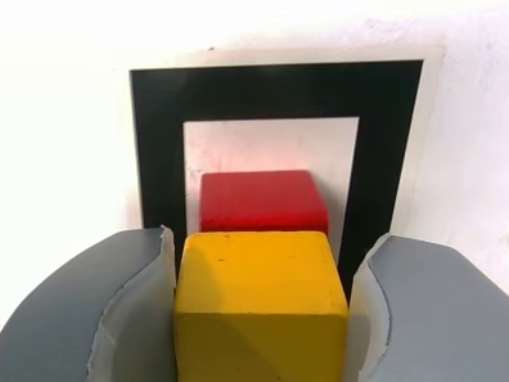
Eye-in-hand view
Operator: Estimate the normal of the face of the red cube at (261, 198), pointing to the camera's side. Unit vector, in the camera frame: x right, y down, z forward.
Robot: x=0.01, y=-0.92, z=-0.38
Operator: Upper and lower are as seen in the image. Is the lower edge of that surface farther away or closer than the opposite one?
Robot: closer
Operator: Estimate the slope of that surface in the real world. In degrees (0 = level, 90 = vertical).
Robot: 90 deg
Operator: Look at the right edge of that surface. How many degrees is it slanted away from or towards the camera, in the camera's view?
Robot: 3 deg away
